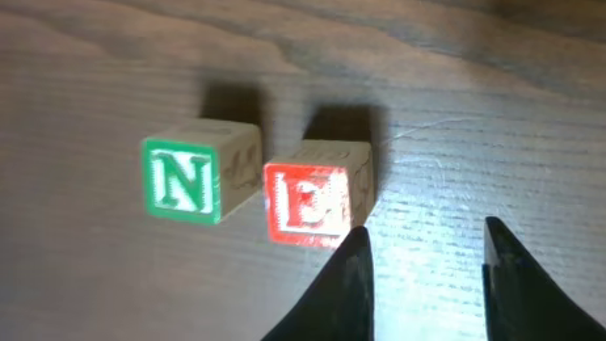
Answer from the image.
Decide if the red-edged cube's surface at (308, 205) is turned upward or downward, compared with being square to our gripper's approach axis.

up

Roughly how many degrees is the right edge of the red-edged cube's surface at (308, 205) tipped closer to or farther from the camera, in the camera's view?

closer by 25°

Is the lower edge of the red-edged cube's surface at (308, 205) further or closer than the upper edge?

further

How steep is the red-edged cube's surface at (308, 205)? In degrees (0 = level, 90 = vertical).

1°

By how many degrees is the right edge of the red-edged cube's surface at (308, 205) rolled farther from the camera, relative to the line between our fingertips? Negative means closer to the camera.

-10

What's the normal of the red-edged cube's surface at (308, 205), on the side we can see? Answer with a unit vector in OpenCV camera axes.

[-0.41, 0.33, -0.85]

